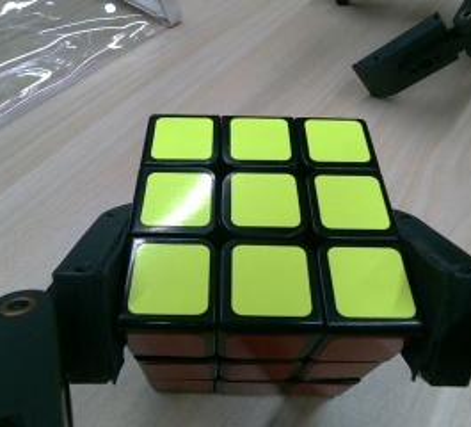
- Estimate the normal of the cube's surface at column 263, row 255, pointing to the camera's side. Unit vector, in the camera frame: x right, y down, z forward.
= [0.04, -0.55, -0.83]
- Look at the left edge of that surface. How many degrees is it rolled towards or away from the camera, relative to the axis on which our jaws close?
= 1 degree towards the camera
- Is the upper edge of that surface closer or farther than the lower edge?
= farther
